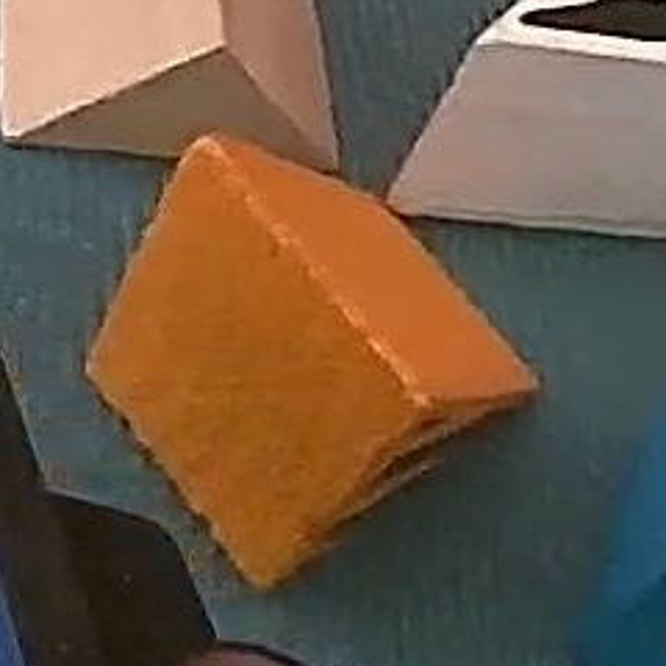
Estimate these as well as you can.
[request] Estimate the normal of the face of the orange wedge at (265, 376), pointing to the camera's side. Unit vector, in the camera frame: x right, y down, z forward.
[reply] [-0.67, 0.45, -0.59]
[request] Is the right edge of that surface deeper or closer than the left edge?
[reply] Closer.
